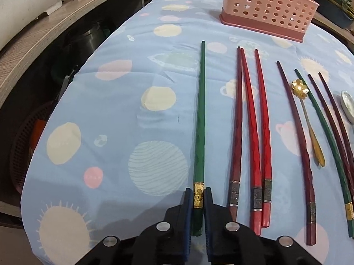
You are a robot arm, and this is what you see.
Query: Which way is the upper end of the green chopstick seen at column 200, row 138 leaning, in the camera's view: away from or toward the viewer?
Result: away from the viewer
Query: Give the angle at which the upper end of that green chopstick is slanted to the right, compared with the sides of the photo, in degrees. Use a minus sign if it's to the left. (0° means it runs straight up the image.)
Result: 2
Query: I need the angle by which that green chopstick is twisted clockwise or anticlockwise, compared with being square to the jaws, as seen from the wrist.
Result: clockwise by 2 deg
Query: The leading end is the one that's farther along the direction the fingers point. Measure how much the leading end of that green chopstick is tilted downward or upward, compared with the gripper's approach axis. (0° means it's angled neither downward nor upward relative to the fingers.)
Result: upward by 48 deg
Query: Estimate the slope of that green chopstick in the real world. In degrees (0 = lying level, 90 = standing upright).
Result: 0 deg
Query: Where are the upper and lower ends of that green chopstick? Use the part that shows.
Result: column 203, row 41 and column 197, row 236
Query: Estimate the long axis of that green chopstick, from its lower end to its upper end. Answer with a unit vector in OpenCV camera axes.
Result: (0.09, -0.85, 0.51)
